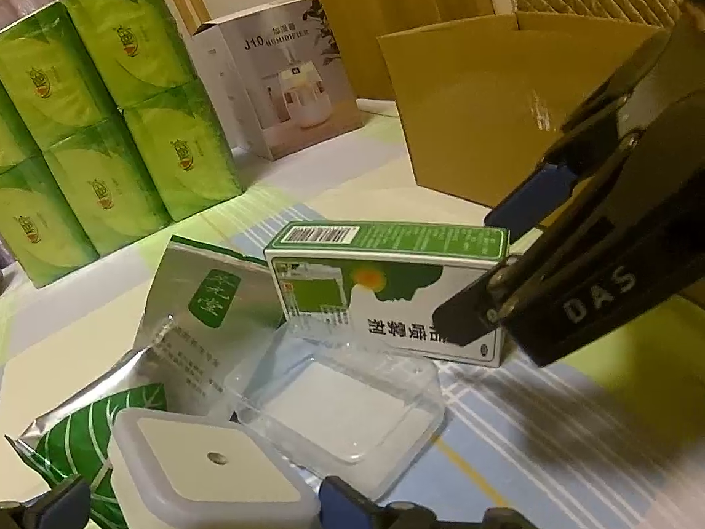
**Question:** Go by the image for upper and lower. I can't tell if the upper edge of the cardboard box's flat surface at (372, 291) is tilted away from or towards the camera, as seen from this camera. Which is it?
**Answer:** Towards the camera.

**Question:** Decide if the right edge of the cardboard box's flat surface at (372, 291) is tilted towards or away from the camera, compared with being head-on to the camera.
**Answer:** Towards the camera.

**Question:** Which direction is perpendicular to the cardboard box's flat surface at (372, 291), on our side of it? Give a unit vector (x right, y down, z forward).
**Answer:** (-0.33, 0.52, -0.79)

